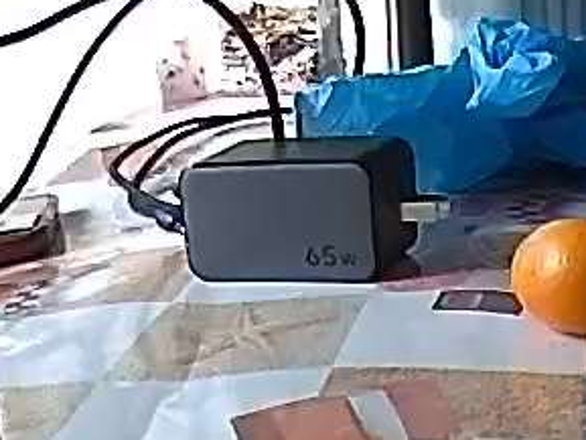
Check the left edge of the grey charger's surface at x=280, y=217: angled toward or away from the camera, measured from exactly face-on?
Away.
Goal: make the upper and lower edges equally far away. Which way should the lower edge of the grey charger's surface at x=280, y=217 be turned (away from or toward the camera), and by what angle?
Turn it toward the camera by 14 degrees.
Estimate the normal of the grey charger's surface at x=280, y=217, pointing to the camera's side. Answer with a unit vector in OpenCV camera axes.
[-0.39, 0.22, -0.89]
